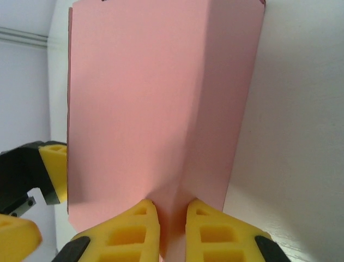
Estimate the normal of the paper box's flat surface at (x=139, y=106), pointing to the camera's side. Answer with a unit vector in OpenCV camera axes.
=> [-0.67, 0.07, -0.74]
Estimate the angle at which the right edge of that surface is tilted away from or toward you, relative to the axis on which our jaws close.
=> 42 degrees toward me
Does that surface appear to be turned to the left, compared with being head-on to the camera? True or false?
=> true
